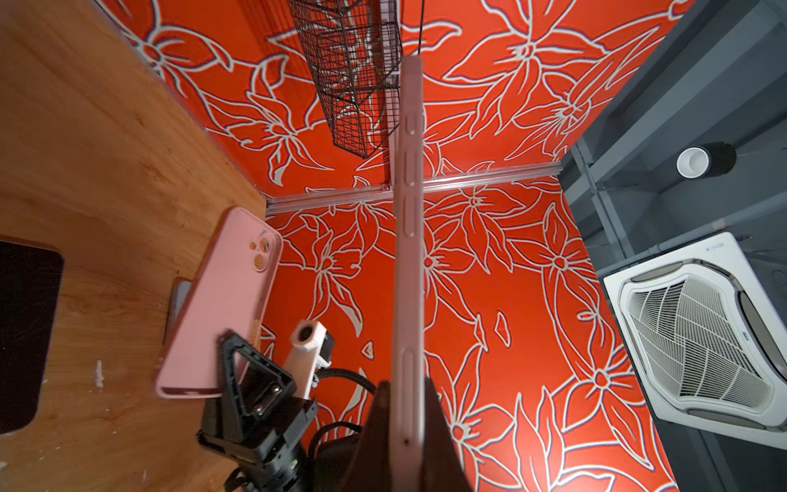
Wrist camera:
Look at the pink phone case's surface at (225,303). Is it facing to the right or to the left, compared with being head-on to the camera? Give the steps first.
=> Normal (right, down, forward): (0.93, -0.06, -0.37)
Result: To the right
